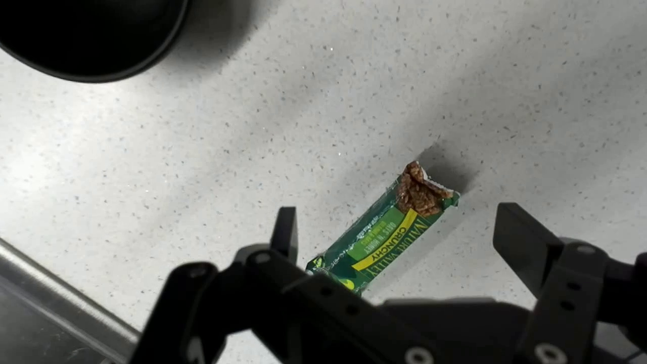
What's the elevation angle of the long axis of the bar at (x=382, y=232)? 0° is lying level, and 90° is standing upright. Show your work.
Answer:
Ends: left (x=322, y=289); right (x=442, y=176)
Axis, right to left (right, down, forward): x=-0.66, y=0.70, z=0.28
Up: x=0.01, y=0.34, z=-0.94
Result: 2°
